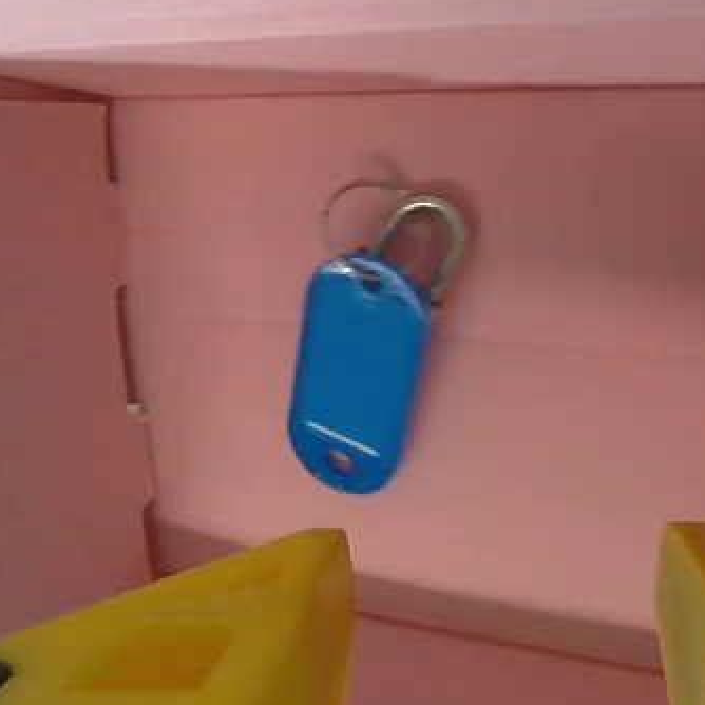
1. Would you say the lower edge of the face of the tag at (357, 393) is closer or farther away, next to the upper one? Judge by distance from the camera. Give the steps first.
Normal (right, down, forward): [-0.36, 0.46, -0.81]
Result: farther away
